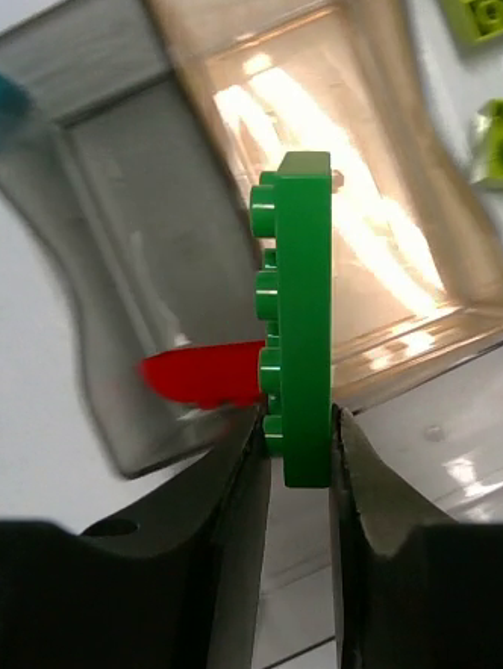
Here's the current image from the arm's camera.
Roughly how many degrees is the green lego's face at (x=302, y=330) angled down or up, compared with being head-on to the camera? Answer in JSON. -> {"direction": "down", "degrees": 23}
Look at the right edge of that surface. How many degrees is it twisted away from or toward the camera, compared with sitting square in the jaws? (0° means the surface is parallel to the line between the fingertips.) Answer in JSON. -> {"direction": "toward", "degrees": 1}
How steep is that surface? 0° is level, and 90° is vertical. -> 19 degrees
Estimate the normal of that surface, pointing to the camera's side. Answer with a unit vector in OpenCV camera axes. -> [-0.13, 0.40, -0.91]
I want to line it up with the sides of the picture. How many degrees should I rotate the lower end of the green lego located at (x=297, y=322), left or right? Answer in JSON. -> {"turn": "left", "degrees": 2}
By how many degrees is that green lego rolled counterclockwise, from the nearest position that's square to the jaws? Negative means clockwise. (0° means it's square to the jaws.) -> 1
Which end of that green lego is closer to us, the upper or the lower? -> upper
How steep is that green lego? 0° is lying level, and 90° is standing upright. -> 19 degrees
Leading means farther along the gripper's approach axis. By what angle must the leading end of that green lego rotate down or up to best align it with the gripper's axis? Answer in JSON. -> {"turn": "down", "degrees": 65}
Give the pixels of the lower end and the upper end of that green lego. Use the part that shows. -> (x=302, y=487) and (x=292, y=152)
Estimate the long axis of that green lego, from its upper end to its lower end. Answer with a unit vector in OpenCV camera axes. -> [0.06, 0.92, 0.40]
